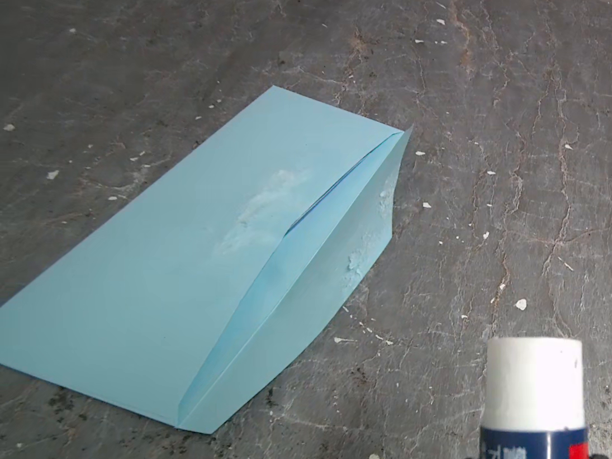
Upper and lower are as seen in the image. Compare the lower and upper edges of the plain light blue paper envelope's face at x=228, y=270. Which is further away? The upper edge.
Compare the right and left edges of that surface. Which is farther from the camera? The left edge.
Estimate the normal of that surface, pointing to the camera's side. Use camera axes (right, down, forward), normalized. x=-0.27, y=-0.62, z=-0.74
